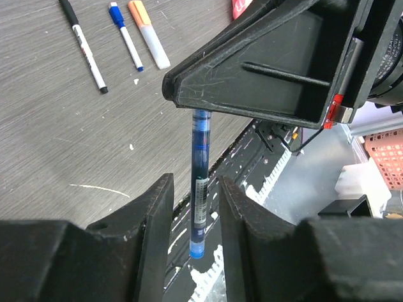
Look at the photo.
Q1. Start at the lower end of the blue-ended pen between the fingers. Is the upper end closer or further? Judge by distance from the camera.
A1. Closer

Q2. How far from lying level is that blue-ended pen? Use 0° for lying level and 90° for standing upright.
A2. 28 degrees

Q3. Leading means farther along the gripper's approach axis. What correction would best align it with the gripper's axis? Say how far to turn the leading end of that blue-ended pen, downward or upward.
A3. Turn it downward by 61 degrees

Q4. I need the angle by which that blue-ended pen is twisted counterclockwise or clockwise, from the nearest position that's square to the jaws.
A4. Clockwise by 1 degree

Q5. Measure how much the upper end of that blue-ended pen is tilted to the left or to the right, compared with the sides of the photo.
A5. To the right by 2 degrees

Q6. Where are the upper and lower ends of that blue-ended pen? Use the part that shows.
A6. (201, 110) and (197, 258)

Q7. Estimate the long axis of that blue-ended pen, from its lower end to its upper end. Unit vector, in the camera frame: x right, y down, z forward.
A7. x=0.03, y=-0.93, z=-0.37

